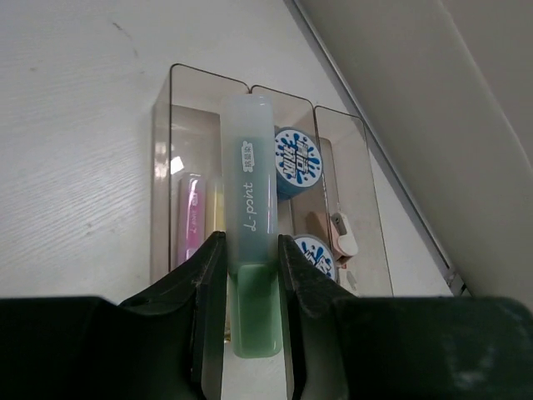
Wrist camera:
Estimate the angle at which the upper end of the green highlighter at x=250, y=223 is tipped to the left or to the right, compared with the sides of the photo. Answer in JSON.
{"direction": "left", "degrees": 2}

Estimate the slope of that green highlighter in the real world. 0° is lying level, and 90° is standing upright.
14°

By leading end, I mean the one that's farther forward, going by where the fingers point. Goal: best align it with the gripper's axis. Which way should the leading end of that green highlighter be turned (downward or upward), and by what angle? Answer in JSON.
{"turn": "down", "degrees": 39}

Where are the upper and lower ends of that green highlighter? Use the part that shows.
x=245, y=94 and x=256, y=357

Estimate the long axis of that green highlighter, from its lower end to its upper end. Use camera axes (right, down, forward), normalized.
(-0.04, -1.00, 0.02)

